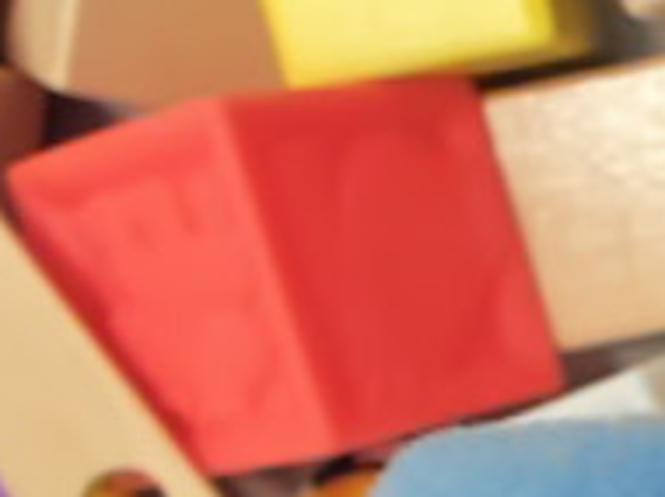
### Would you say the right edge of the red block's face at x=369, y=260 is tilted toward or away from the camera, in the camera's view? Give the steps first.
Normal (right, down, forward): (0.62, -0.13, -0.78)
Result: away

